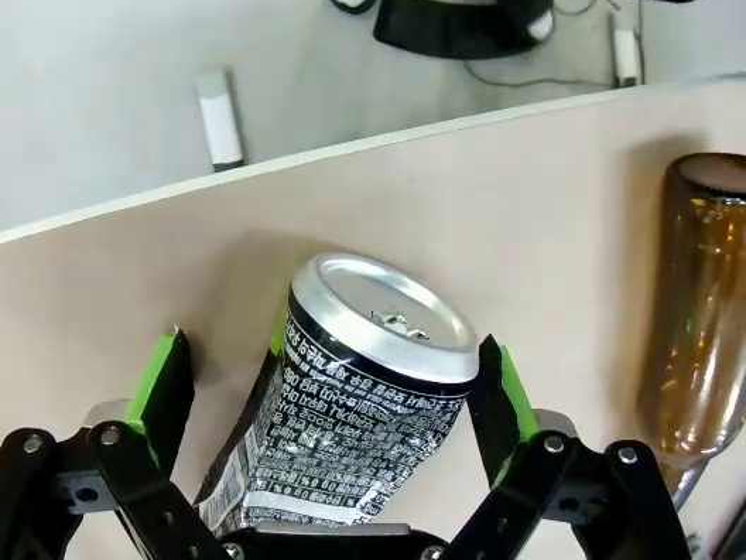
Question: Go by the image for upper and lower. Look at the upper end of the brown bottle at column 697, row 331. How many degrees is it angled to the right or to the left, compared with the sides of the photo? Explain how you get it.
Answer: Ends: upper column 701, row 154; lower column 663, row 505
Result: 6° to the right

